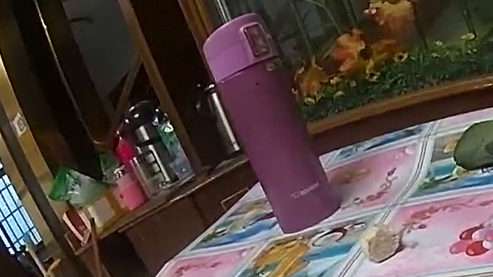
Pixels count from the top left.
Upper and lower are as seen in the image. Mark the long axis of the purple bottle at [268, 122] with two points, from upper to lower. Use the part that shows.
[227, 21] and [312, 225]
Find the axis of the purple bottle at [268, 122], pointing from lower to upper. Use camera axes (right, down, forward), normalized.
x=-0.43, y=-0.90, z=-0.10
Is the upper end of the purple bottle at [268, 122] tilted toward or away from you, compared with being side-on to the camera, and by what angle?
toward me by 5 degrees
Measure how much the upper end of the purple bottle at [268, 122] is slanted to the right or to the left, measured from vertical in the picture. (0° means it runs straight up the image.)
to the left by 23 degrees
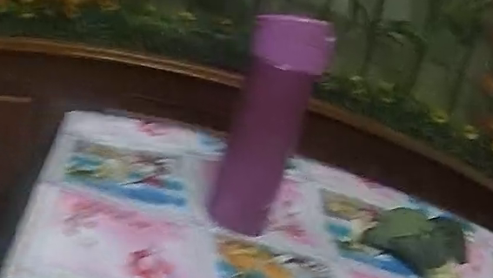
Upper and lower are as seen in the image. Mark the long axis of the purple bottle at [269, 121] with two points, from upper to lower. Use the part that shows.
[301, 12] and [232, 230]
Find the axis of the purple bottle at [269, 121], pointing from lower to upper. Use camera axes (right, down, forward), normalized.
x=0.30, y=-0.91, z=-0.30
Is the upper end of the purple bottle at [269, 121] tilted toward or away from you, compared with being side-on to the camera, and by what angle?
toward me by 15 degrees
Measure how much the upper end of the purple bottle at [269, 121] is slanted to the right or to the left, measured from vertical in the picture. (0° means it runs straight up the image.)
to the right by 18 degrees
